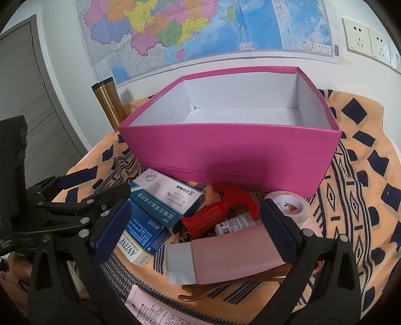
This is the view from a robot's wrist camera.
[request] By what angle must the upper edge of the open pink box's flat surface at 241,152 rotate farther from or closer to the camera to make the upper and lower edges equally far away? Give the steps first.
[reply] Normal (right, down, forward): [-0.37, 0.72, -0.59]
Result: Turn it 44° farther from the camera
